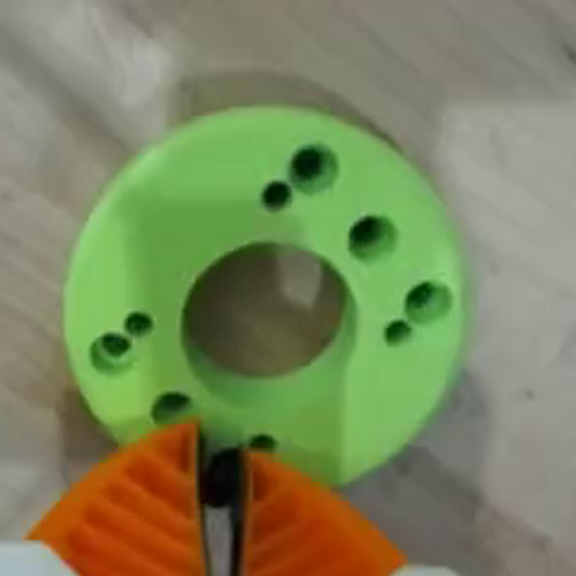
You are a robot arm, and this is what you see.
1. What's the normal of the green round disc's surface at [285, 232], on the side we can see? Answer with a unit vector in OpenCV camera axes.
[0.12, 0.23, -0.97]
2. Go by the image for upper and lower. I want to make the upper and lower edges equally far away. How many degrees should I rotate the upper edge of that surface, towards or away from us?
Turn it away from us by 10 degrees
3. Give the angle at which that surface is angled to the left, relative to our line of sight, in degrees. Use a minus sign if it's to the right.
-7
